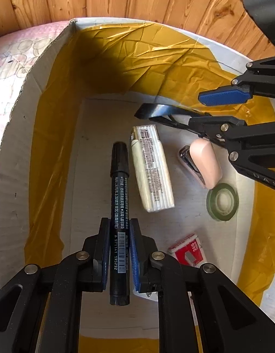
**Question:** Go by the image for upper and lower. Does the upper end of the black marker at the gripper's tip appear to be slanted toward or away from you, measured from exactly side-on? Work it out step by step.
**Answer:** Ends: upper [120, 142]; lower [119, 305]
Axis, lower to upper (right, down, forward): x=-0.04, y=-0.92, z=0.39
Result: away

